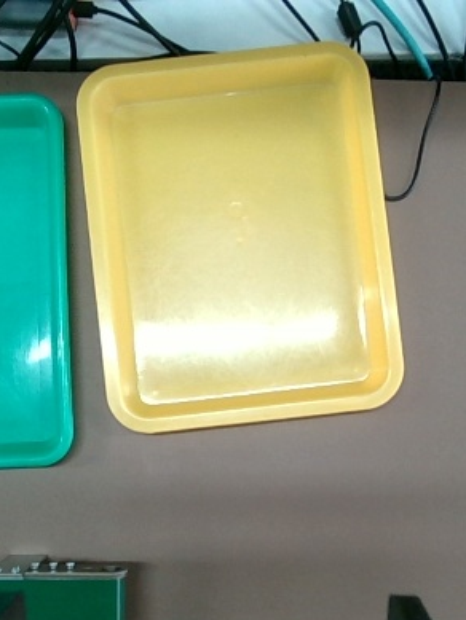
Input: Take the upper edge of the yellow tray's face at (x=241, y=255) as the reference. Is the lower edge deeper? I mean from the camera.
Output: No
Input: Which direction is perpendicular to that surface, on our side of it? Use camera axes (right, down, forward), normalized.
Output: x=-0.02, y=-0.13, z=-0.99
